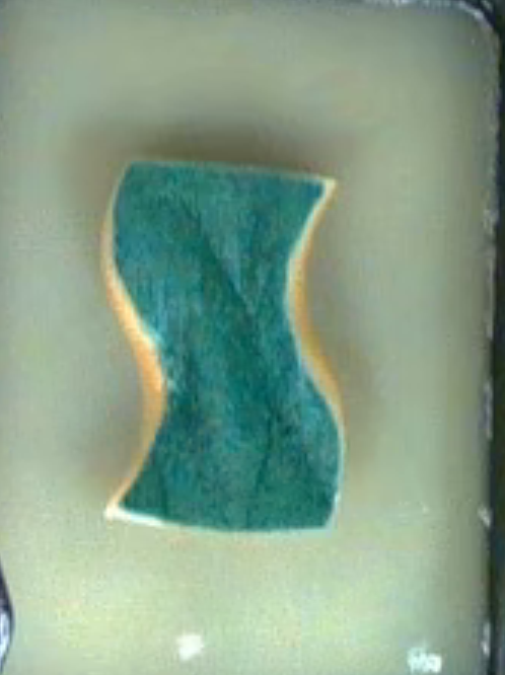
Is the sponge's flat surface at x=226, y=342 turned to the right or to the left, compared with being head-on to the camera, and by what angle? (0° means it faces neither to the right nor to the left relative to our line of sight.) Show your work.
Normal (right, down, forward): (0.02, 0.11, -0.99)
Result: 0°

